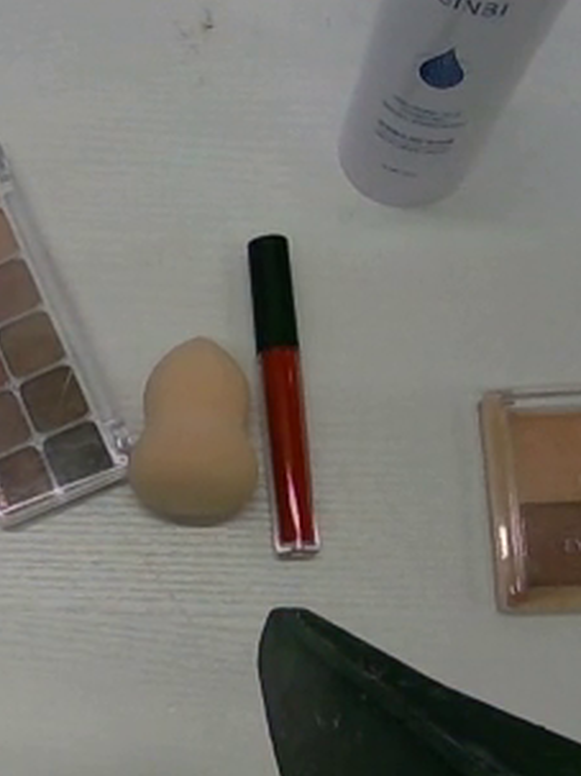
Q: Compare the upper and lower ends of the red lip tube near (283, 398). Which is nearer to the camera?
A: the lower end
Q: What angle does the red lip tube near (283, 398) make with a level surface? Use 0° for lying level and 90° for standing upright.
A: 2 deg
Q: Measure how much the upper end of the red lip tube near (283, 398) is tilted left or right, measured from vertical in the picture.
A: 6 deg left
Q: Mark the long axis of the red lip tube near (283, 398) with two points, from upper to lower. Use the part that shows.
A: (266, 236) and (299, 557)
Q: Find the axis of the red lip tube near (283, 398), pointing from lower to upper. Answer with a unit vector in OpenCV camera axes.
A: x=-0.11, y=-0.97, z=0.23
